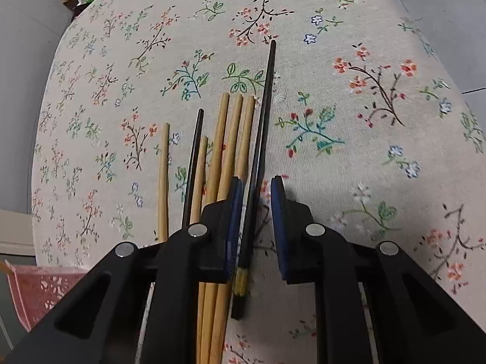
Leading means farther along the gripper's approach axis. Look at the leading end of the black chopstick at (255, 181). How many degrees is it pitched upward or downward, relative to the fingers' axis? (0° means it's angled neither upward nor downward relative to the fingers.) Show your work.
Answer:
Ends: upper (274, 40); lower (236, 319)
Axis, lower to upper (right, down, forward): x=0.14, y=-0.99, z=0.01
Fingers: x=0.05, y=-0.47, z=0.88
Result: Up by 61 deg.
